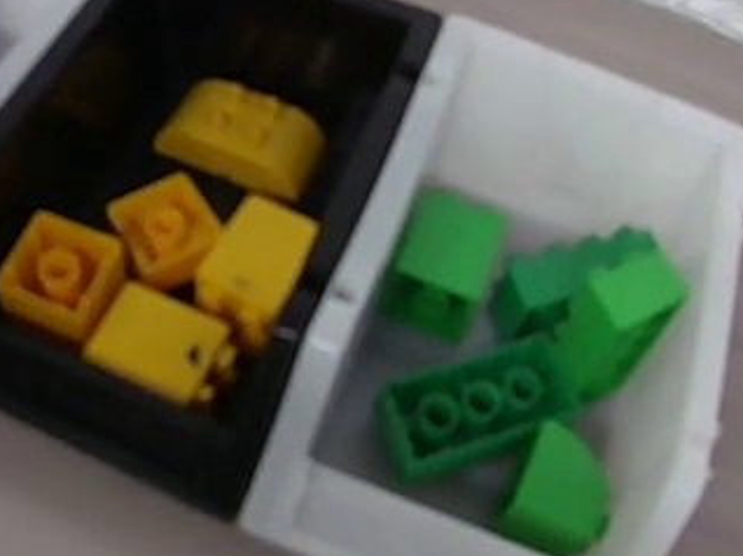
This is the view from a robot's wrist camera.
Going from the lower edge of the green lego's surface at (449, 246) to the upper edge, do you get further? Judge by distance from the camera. yes
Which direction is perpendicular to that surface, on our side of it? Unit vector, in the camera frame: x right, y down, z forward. (0.14, -0.54, -0.83)
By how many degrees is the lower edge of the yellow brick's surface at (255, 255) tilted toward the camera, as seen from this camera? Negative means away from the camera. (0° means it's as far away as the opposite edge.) 34
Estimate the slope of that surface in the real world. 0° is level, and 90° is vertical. 3°
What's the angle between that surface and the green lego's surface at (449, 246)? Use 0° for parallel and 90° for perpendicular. 4°
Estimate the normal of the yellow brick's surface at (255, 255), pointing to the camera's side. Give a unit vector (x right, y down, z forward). (0.07, -0.54, -0.84)
